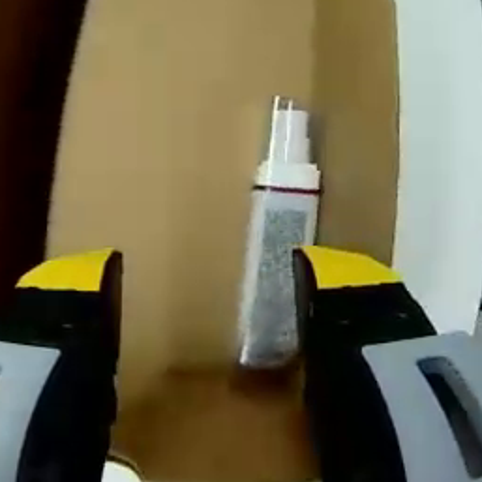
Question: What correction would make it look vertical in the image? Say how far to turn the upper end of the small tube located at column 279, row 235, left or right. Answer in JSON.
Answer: {"turn": "left", "degrees": 8}

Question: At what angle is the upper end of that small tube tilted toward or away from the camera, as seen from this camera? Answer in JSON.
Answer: {"direction": "toward", "degrees": 4}

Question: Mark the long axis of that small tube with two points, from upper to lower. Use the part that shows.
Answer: column 295, row 97 and column 255, row 369

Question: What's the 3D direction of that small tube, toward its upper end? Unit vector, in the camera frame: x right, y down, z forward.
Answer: x=0.14, y=-0.99, z=-0.08

